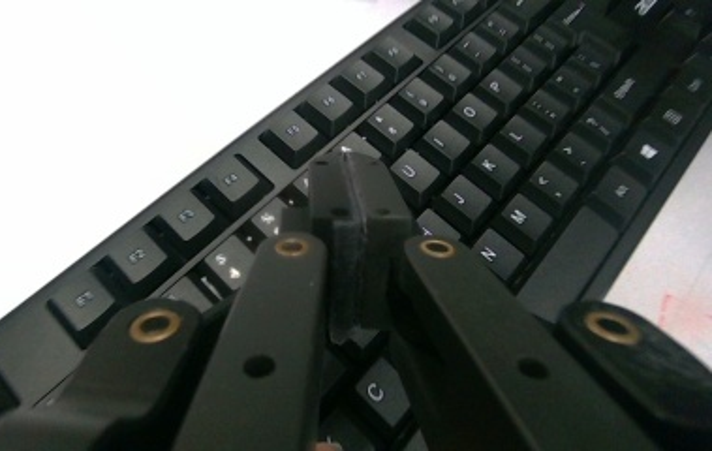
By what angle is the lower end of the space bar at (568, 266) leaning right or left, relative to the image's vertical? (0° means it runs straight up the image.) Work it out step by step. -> Ends: lower (533, 313); upper (604, 215)
Result: 36° left
